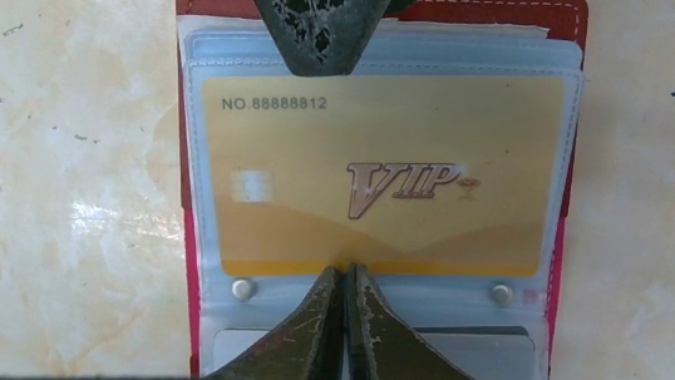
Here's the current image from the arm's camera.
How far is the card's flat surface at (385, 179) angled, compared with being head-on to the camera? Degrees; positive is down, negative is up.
14
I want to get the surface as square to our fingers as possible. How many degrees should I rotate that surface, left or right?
Turn it 1 deg right.
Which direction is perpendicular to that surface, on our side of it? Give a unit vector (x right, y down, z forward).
x=-0.04, y=0.26, z=-0.97
